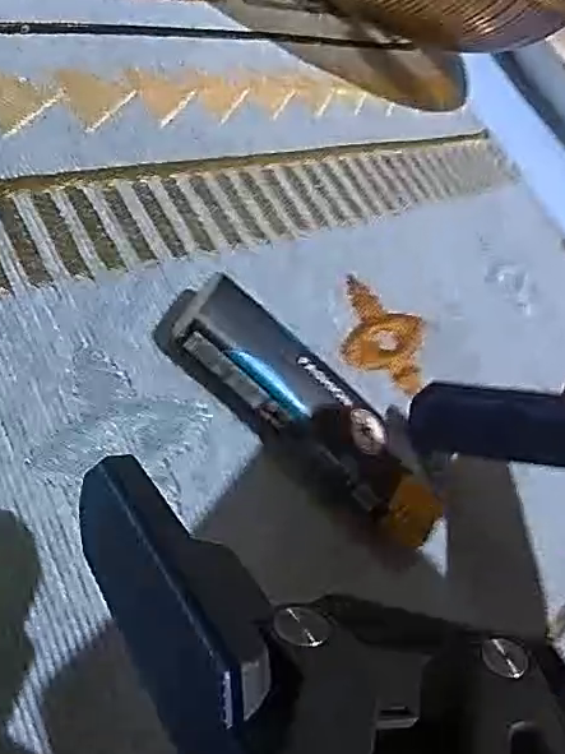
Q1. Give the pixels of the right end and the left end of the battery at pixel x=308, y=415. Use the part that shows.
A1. x=427, y=536 and x=181, y=298

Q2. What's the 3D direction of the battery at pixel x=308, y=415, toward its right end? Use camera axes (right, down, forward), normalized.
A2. x=0.74, y=0.65, z=0.18

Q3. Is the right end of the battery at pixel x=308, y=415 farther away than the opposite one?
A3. Yep.

